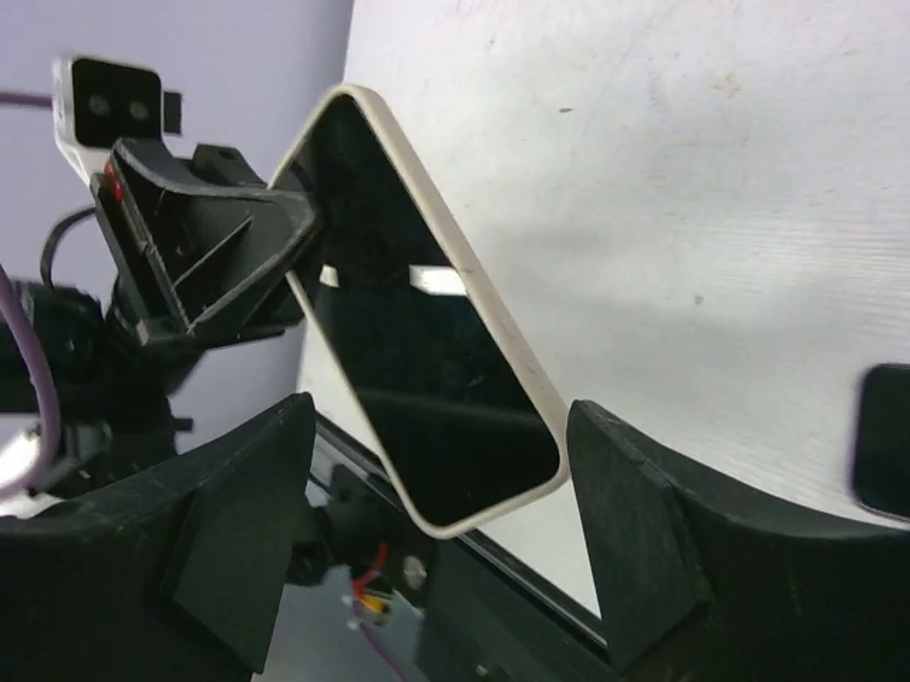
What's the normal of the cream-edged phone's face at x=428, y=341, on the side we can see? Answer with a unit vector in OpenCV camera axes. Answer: x=-0.65, y=0.17, z=-0.74
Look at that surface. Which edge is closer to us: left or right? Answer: right
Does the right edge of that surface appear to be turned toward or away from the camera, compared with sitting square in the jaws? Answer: toward
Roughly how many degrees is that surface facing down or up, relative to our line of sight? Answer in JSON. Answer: {"direction": "down", "degrees": 14}
